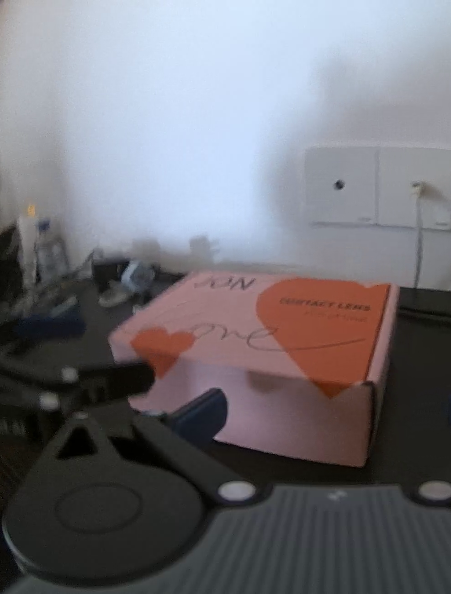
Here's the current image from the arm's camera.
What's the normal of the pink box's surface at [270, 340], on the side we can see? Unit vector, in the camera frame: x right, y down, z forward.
x=-0.17, y=-0.89, z=-0.41
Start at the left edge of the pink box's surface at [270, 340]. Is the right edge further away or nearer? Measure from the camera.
Nearer.
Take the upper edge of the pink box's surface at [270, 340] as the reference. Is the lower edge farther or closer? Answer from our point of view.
Closer.
